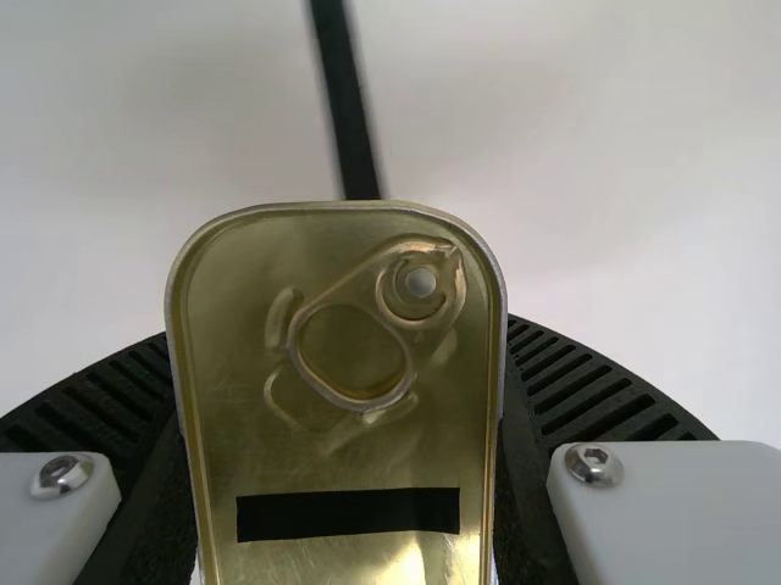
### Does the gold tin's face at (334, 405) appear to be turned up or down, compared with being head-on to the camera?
down

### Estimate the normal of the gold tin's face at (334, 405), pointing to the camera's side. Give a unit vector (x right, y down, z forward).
(0.04, 0.16, -0.99)

